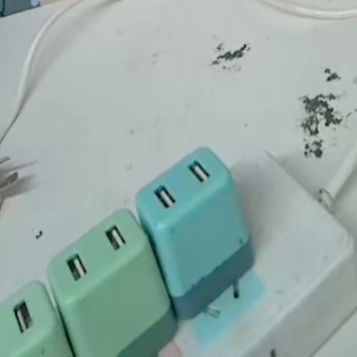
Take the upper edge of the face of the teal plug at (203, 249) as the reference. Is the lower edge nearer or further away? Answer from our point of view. Further away.
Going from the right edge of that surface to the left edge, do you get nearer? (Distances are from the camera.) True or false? True.
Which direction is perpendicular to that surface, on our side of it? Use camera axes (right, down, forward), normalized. x=0.46, y=0.50, z=-0.73
